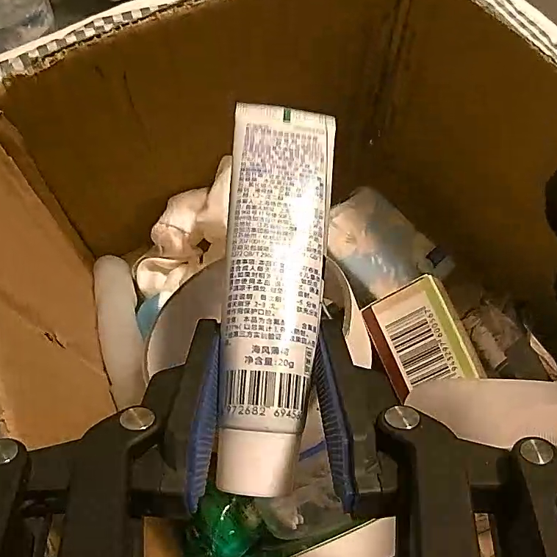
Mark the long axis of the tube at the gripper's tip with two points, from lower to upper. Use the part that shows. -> [254, 496] and [287, 107]
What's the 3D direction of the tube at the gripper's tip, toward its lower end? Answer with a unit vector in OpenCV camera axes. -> [-0.08, 0.95, -0.29]
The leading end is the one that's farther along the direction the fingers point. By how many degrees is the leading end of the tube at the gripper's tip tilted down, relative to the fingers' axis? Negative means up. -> -50
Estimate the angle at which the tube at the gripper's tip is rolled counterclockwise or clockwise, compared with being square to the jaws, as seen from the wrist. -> Clockwise by 6 degrees.
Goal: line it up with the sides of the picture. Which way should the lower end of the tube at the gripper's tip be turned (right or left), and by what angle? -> Turn it right by 5 degrees.
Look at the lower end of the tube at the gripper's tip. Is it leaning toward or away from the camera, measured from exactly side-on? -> Toward the camera.
